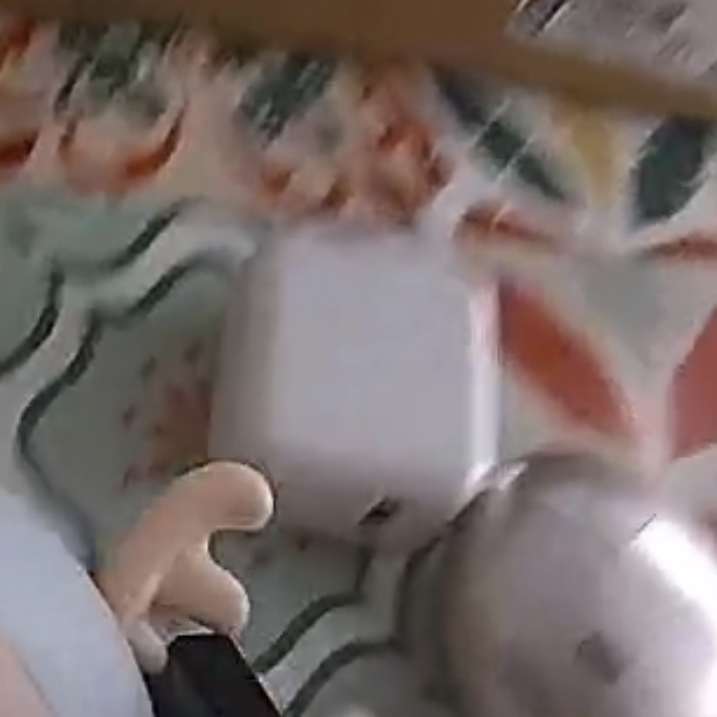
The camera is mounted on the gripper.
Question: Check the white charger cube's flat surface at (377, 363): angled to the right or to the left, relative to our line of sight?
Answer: to the right

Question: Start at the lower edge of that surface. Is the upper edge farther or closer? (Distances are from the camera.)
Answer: farther

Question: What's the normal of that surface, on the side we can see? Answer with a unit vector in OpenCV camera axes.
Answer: x=0.33, y=-0.43, z=-0.84

